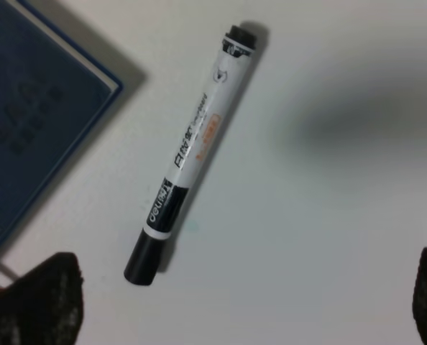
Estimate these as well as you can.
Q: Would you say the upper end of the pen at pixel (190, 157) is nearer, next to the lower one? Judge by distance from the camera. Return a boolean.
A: True
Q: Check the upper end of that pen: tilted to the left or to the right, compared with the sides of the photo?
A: Right
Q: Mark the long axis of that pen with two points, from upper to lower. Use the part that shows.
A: (247, 30) and (133, 283)
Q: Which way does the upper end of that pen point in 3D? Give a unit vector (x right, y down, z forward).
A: (0.40, -0.85, -0.34)
